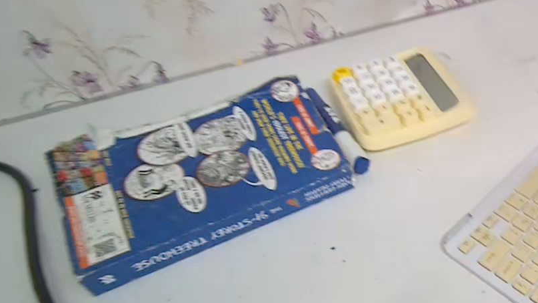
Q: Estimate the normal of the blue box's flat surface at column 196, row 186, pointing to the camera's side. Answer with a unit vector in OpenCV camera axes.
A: (-0.22, -0.69, -0.68)
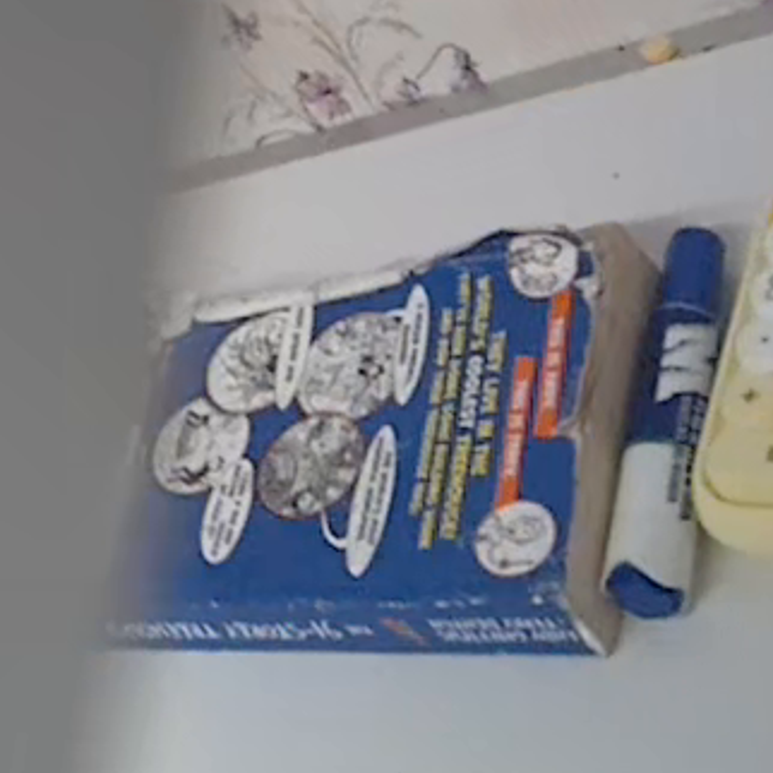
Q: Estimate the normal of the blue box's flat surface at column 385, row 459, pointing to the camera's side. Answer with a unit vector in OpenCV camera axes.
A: (-0.51, -0.53, -0.68)
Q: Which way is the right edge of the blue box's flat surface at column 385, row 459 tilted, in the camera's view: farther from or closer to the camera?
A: closer
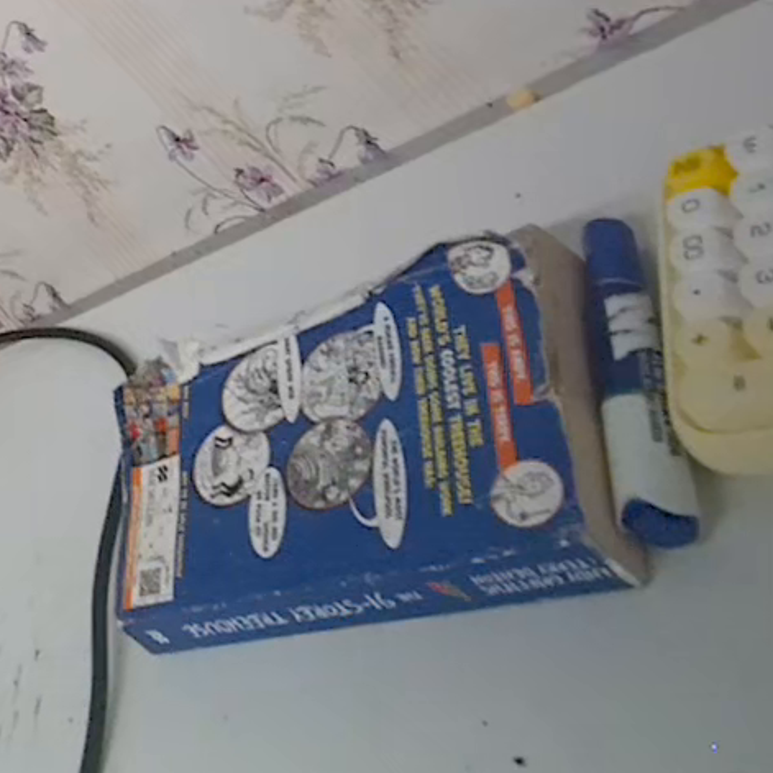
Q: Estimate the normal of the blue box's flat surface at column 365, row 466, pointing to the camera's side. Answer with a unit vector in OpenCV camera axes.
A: (-0.60, -0.47, -0.65)
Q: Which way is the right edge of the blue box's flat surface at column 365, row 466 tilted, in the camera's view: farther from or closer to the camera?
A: closer
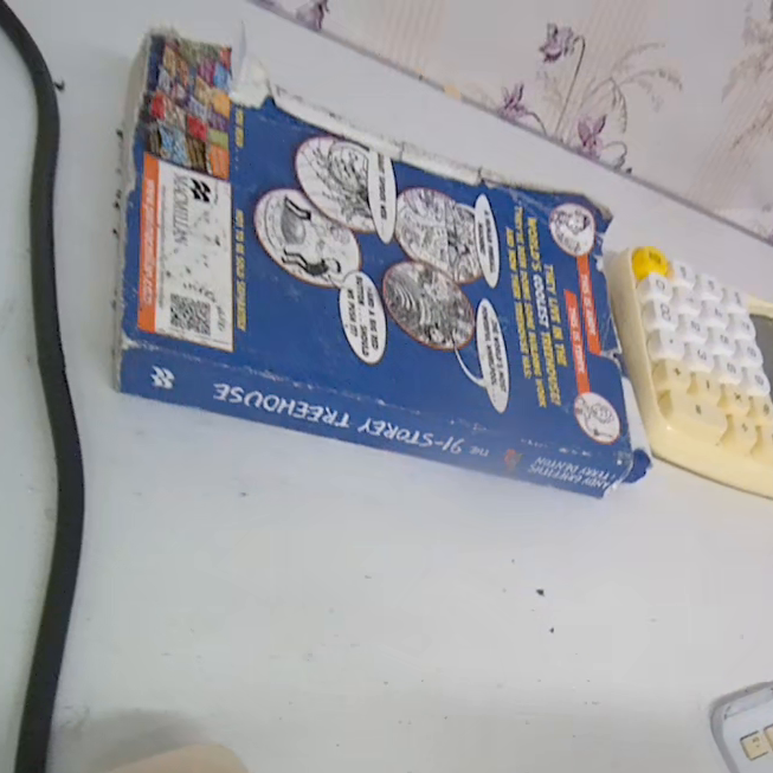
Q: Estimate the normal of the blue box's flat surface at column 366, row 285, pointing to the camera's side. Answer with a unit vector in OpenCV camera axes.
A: (0.35, -0.59, -0.73)
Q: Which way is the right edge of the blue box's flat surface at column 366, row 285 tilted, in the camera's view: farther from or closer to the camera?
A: farther
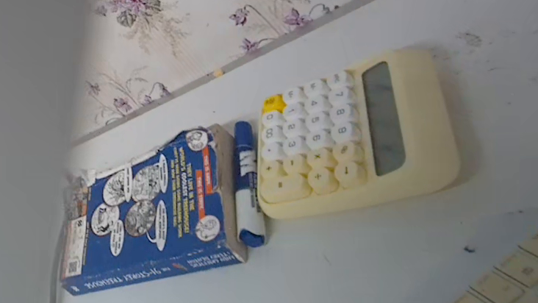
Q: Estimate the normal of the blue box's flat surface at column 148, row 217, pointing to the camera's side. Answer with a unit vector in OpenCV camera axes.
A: (-0.53, -0.49, -0.69)
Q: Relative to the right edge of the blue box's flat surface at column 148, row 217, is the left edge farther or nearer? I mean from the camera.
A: farther
